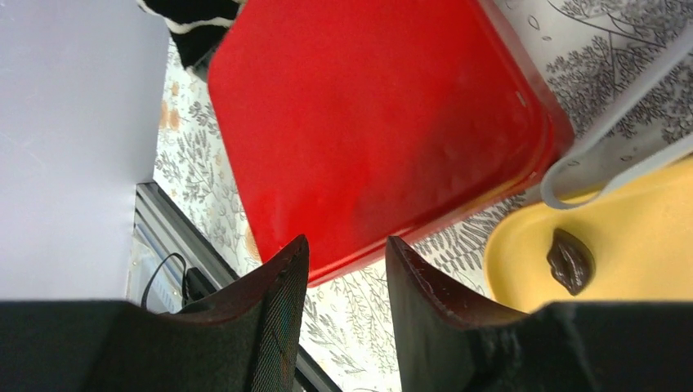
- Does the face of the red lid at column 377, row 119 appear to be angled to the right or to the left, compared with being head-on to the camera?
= Left
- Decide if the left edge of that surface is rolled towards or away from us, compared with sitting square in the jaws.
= Away
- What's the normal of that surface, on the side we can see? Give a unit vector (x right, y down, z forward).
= (-0.66, 0.01, -0.75)
